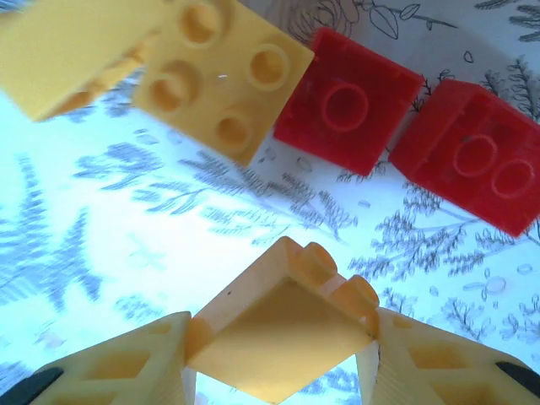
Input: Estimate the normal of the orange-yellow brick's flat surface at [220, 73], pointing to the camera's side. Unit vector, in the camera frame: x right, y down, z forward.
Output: (0.02, 0.41, -0.91)
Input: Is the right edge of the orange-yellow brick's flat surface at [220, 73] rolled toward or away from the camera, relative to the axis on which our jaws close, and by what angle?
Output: Away by 1 degree
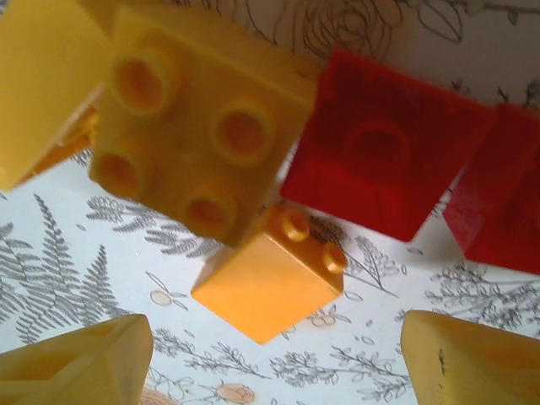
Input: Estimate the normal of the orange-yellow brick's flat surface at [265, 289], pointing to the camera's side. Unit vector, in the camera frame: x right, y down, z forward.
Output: (-0.17, 0.48, -0.86)
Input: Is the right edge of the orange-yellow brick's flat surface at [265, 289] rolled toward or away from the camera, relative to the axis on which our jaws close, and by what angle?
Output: Toward by 10 degrees
